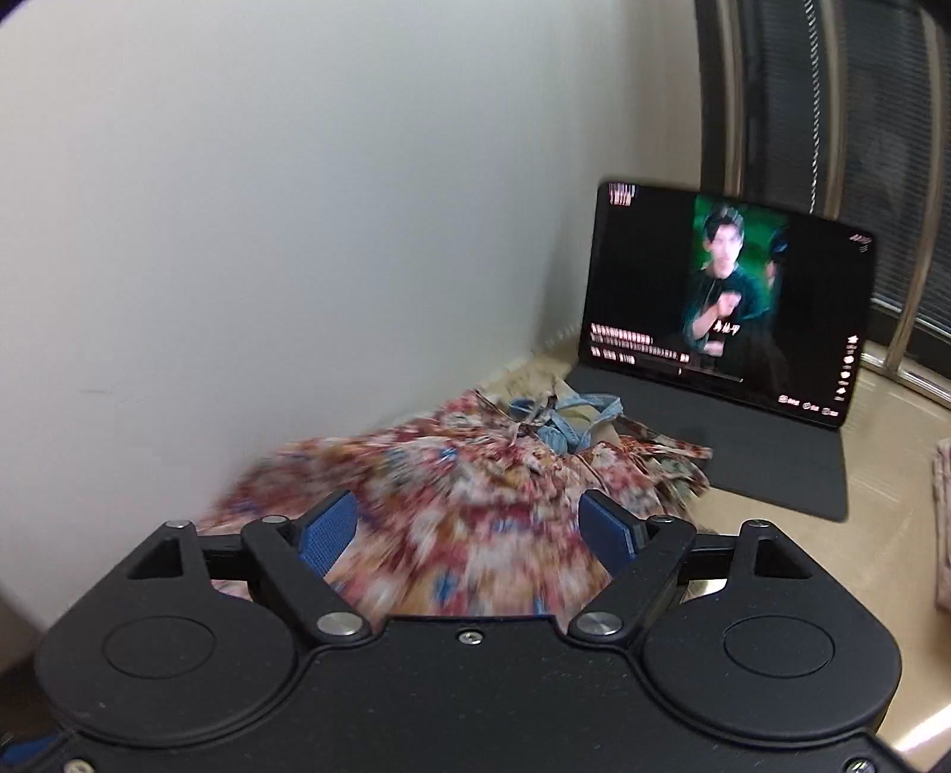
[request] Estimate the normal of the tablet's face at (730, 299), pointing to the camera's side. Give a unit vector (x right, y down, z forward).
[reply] x=-0.53, y=0.22, z=-0.82
